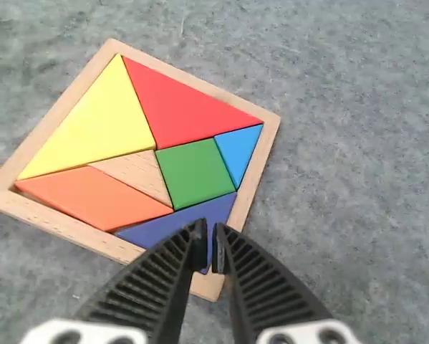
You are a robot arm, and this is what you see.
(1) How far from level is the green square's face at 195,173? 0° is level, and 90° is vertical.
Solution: 1 deg
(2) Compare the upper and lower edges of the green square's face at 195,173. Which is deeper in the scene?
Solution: the upper edge
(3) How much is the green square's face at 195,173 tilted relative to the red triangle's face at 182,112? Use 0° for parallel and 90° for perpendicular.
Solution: 1 deg
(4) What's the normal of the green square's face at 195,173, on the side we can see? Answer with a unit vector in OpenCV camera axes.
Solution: (0.18, -0.41, -0.90)
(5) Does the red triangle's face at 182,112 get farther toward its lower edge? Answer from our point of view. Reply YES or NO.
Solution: NO
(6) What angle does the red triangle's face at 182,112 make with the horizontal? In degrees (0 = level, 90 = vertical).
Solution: 1 deg
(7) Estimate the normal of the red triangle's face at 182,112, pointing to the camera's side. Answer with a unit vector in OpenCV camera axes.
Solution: (0.17, -0.39, -0.90)
